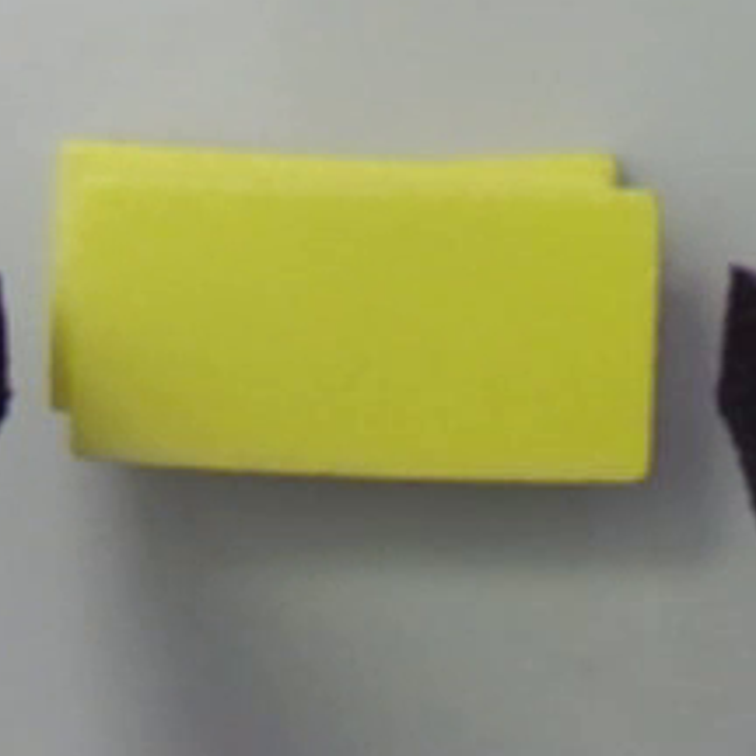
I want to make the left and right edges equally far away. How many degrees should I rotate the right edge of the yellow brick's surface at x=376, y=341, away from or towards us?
Turn it away from us by 1°
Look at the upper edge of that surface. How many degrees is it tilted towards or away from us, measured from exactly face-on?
Towards by 9°
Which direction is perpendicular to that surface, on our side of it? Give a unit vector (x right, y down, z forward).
[-0.01, 0.18, -0.98]
